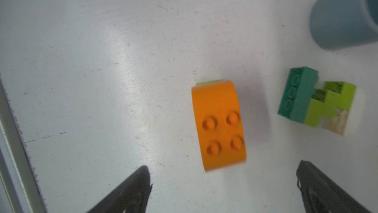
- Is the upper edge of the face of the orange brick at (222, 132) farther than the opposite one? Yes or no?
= No
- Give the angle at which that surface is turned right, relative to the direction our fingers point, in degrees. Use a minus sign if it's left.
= 9
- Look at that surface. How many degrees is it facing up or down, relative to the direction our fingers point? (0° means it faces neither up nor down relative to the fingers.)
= Up by 27°
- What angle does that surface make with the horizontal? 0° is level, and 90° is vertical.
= 4°
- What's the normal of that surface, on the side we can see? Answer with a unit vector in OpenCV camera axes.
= (-0.03, 0.12, -0.99)
